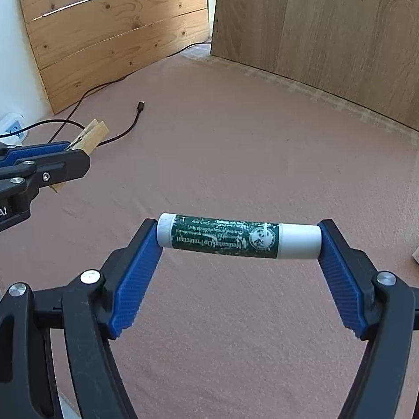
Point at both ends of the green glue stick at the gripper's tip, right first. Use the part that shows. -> x=320, y=245 and x=157, y=228
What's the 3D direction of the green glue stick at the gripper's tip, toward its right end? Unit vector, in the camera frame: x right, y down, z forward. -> [0.98, 0.11, -0.15]
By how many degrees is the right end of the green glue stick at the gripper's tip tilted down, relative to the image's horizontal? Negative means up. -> 6
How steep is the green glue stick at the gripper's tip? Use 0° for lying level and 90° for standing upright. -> 0°
